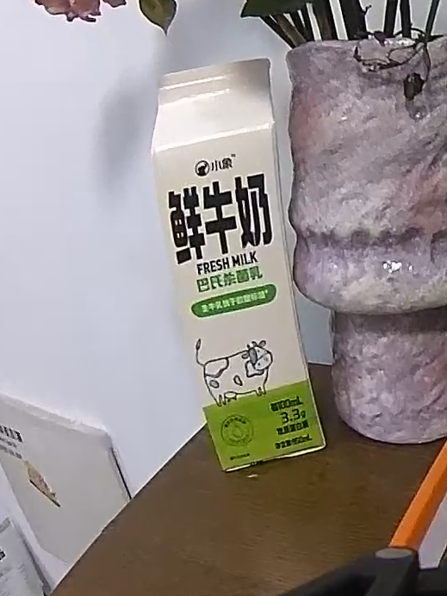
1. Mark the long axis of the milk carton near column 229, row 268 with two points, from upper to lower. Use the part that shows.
column 206, row 66 and column 279, row 464
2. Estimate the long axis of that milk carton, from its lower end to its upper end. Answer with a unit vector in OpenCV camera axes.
(-0.23, -0.93, -0.28)
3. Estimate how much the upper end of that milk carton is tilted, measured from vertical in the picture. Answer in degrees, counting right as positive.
-10
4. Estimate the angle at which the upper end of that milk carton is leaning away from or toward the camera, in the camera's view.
Toward the camera by 15°
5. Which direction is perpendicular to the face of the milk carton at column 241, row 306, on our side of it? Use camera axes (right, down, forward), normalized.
(-0.04, 0.31, -0.95)
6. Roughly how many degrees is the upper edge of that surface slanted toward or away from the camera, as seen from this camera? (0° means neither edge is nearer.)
Toward the camera by 19°
